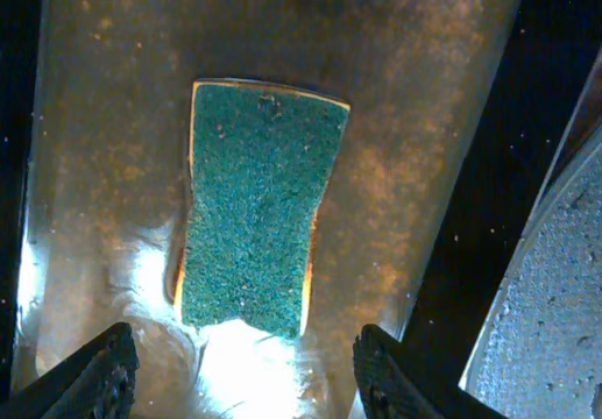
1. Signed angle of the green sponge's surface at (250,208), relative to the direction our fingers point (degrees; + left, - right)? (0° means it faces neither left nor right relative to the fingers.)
1
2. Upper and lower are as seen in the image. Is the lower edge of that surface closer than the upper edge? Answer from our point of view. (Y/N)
N
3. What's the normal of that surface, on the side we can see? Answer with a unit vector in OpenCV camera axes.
[0.13, 0.23, -0.96]
